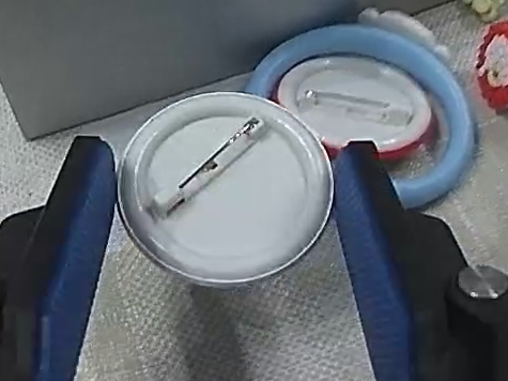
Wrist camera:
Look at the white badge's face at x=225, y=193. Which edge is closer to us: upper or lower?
Lower
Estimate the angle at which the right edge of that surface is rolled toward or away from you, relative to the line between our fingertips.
2° toward
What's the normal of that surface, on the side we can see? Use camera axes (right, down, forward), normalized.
[0.03, -0.43, -0.90]
